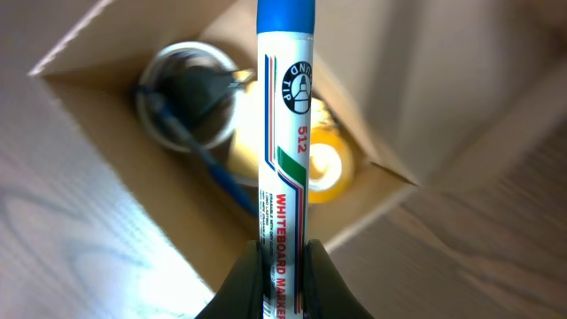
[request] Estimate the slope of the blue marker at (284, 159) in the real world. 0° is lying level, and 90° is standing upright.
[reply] 9°.
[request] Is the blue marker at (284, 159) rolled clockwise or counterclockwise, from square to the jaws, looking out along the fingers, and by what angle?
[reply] 0°.
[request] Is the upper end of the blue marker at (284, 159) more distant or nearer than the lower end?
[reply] Nearer.
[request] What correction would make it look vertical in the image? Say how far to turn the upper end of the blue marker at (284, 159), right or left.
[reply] 0°.
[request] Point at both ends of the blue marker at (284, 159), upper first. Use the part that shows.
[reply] (284, 0) and (283, 318)
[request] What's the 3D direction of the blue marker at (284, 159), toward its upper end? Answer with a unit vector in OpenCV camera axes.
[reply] (0.00, -0.96, -0.27)
